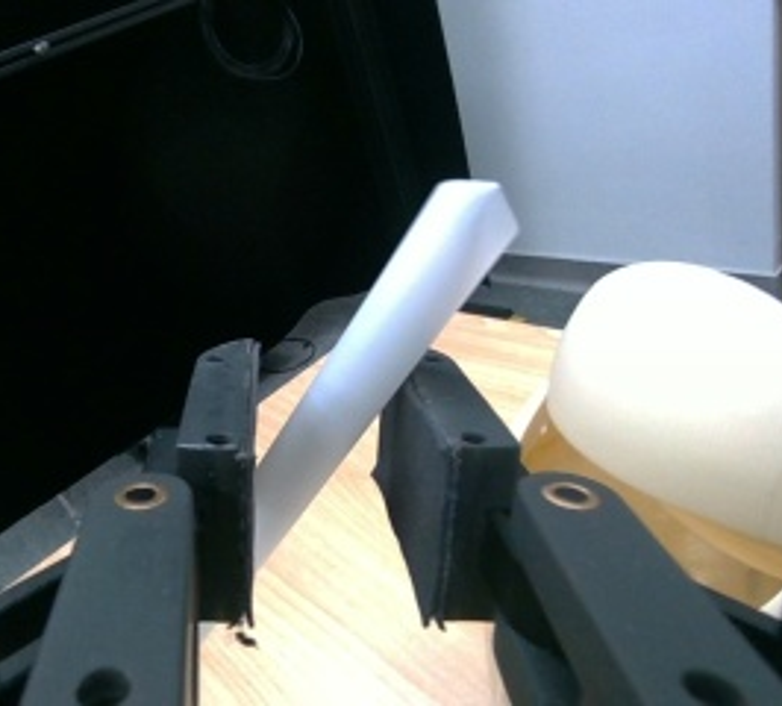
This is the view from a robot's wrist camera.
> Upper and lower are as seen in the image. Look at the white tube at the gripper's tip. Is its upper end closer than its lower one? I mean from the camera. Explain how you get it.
Ends: upper column 496, row 184; lower column 240, row 553
Axis, lower to upper (right, down, forward): (0.56, -0.81, -0.16)
Result: yes
